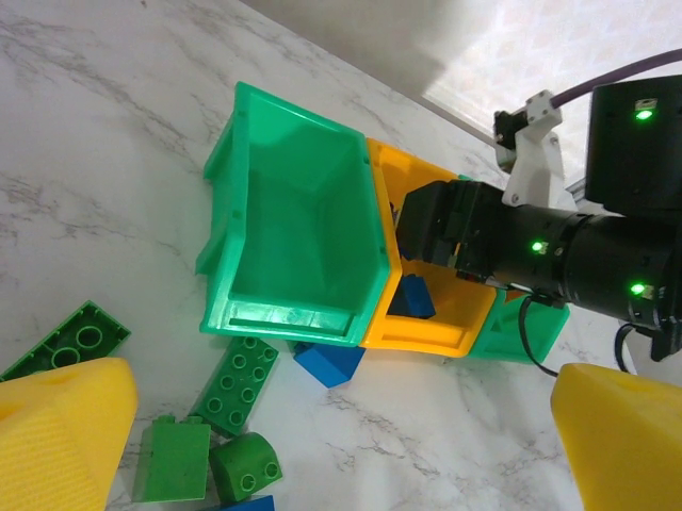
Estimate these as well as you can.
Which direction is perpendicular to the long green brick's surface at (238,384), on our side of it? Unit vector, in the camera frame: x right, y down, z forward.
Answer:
[0.60, -0.38, -0.71]
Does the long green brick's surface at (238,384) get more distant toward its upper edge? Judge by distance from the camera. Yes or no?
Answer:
yes
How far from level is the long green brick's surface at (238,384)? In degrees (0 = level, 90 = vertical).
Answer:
4 degrees
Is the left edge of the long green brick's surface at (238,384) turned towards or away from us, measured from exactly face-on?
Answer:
towards us
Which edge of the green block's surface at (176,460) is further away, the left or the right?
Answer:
the right edge
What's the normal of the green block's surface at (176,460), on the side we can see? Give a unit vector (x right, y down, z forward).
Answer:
[0.55, -0.43, -0.72]
